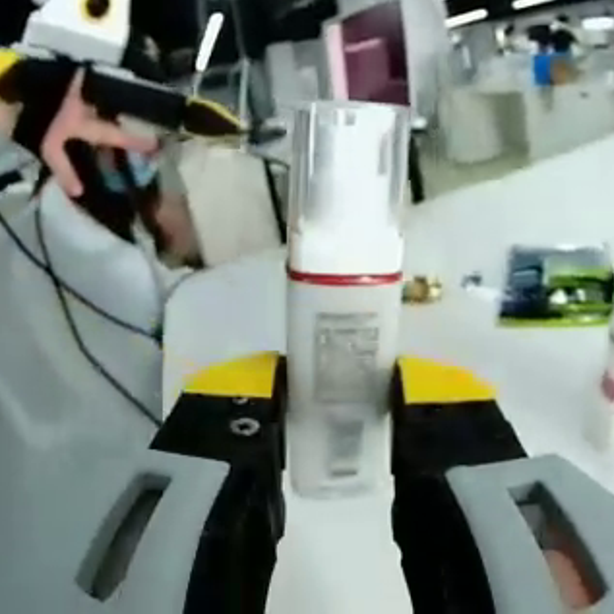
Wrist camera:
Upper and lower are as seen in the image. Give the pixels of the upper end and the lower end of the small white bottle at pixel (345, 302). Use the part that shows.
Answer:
(351, 103) and (337, 498)
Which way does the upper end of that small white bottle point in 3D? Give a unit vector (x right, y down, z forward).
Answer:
(0.01, -0.92, -0.39)
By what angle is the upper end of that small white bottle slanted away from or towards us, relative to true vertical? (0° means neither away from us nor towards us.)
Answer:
Away from us by 6 deg
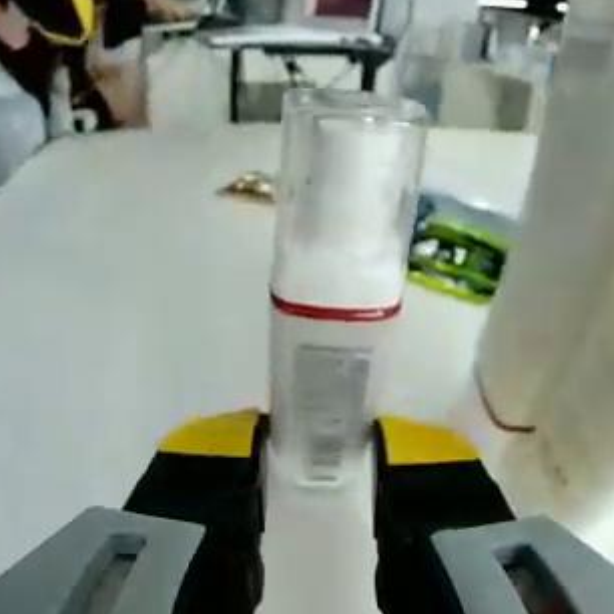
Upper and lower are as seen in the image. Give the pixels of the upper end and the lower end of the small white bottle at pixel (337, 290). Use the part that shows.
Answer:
(356, 92) and (315, 486)
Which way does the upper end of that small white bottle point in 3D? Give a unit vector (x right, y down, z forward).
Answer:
(0.06, -0.85, -0.52)
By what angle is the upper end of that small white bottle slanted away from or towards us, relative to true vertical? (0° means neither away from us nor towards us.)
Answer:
Away from us by 6 deg
